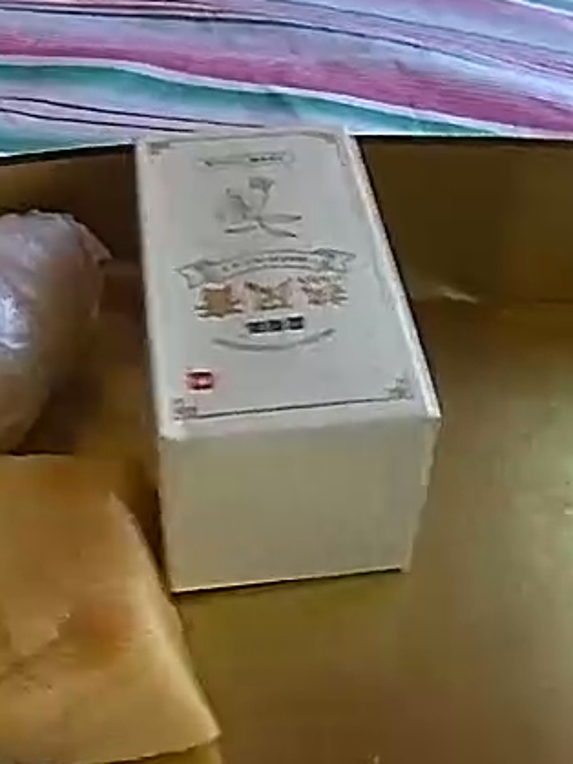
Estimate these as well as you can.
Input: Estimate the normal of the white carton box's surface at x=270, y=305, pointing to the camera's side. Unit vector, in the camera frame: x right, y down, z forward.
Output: x=0.02, y=-0.67, z=-0.74
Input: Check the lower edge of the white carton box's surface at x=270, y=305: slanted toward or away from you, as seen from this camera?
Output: toward
